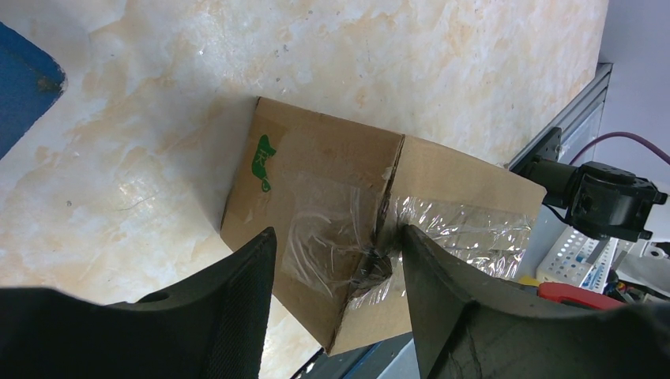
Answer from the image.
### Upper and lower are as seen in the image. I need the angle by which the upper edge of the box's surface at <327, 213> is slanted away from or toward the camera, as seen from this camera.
8° away from the camera

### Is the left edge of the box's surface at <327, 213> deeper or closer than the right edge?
Deeper

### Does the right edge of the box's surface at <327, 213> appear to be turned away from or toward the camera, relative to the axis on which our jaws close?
Toward the camera

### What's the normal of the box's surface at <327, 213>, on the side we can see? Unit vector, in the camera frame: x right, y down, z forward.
x=-0.71, y=-0.14, z=-0.69

